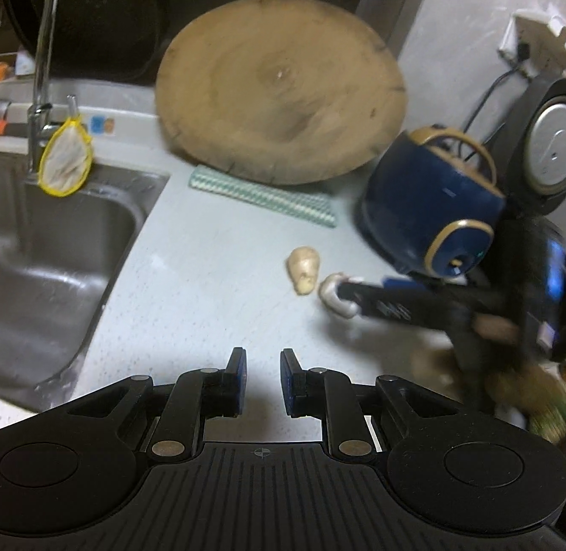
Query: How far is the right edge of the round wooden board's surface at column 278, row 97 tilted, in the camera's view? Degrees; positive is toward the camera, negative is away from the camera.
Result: -1
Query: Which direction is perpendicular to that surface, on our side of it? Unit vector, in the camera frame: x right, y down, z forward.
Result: [0.03, 0.40, -0.91]
